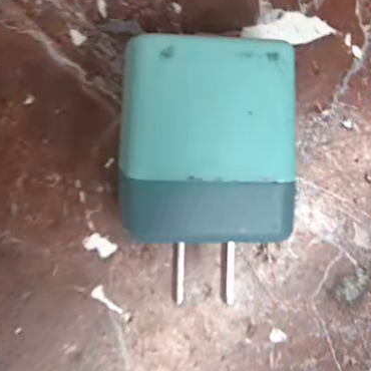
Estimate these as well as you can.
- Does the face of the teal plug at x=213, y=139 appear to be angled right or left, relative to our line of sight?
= right
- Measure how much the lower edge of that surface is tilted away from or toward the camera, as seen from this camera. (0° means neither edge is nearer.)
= 6 degrees away from the camera
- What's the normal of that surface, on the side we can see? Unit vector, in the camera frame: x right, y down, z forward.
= (0.21, 0.16, -0.97)
